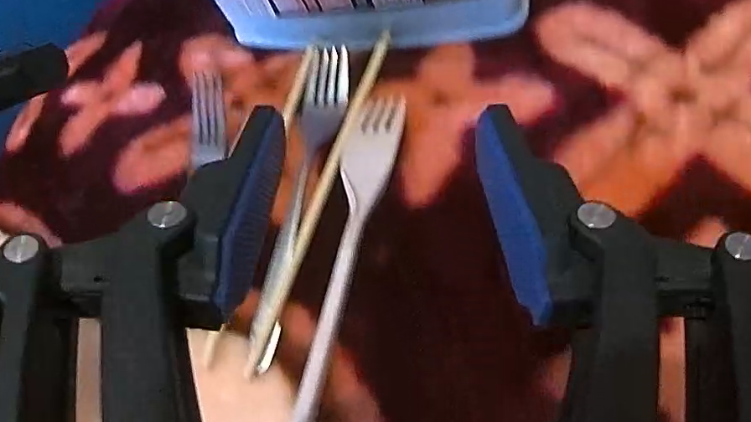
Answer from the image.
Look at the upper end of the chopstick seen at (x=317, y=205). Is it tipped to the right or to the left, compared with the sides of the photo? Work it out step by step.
Ends: upper (x=386, y=30); lower (x=247, y=377)
Result: right
